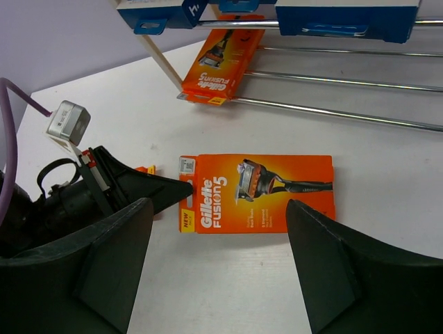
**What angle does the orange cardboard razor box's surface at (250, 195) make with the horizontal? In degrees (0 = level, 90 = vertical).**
30 degrees.

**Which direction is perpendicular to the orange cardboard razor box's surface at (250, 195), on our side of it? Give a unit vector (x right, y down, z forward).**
x=0.04, y=-0.11, z=-0.99

